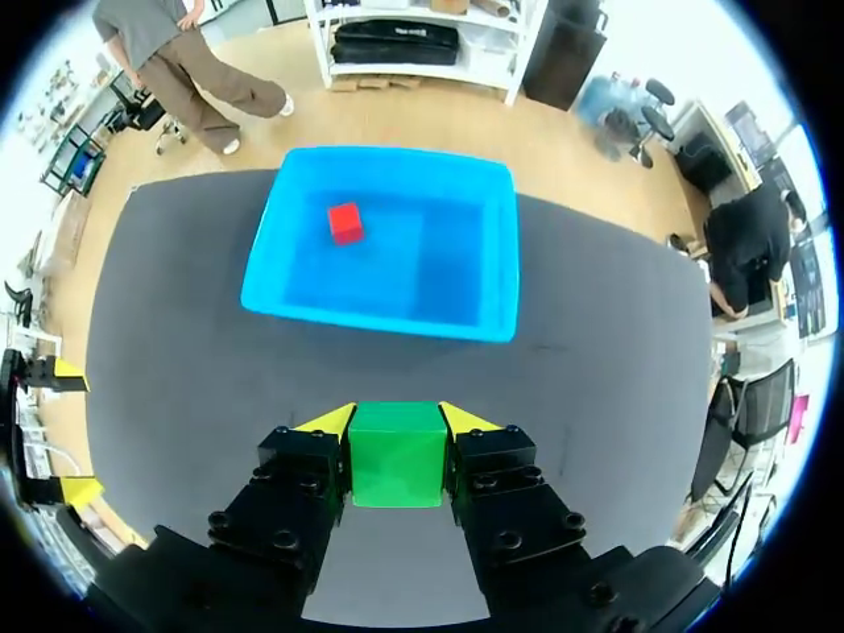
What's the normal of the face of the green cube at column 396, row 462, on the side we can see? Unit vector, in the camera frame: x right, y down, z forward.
(0.11, -0.02, -0.99)
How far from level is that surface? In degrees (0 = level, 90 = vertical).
9°
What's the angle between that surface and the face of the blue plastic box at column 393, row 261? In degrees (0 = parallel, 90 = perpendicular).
8°
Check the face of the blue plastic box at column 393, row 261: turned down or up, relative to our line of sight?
Up
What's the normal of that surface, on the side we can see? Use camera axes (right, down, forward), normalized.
(0.07, -0.15, -0.99)
